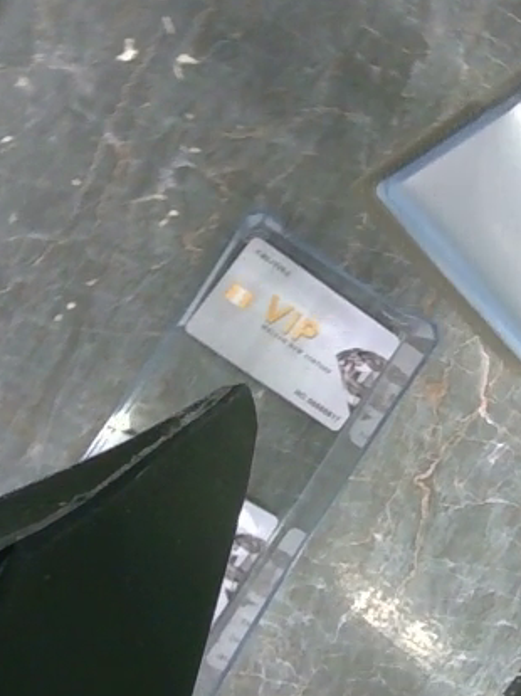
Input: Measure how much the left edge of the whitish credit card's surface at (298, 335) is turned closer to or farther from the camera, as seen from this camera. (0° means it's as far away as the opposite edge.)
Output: 4° closer to the camera
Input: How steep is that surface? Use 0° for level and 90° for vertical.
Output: 1°
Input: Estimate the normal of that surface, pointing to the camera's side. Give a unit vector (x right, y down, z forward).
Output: (0.02, 0.04, -1.00)
